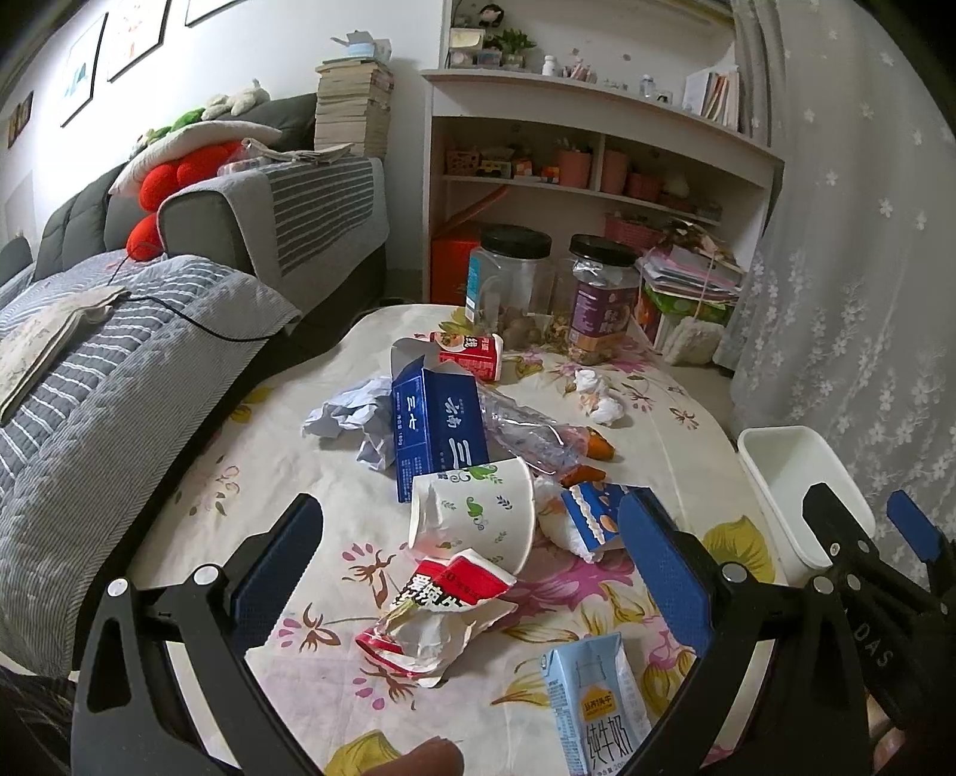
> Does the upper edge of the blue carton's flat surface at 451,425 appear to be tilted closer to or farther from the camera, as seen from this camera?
Farther.
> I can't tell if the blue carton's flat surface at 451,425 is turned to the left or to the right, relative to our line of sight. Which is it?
Right.
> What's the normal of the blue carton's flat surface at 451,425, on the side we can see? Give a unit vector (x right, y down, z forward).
[0.53, -0.40, -0.75]
